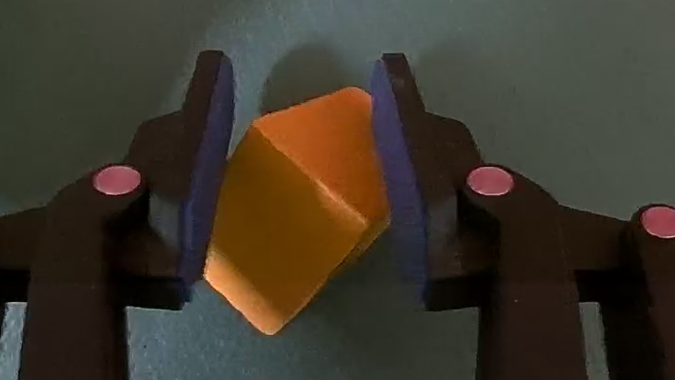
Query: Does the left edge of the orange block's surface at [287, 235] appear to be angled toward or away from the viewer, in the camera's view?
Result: Away from the viewer.
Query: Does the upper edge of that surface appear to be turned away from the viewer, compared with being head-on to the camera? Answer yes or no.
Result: No.
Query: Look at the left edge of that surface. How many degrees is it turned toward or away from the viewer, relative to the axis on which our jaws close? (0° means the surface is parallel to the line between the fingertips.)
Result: Away from the viewer by 31 deg.
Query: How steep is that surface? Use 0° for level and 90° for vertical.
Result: 42 deg.
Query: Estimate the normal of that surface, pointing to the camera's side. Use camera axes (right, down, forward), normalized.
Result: [-0.45, 0.31, -0.84]
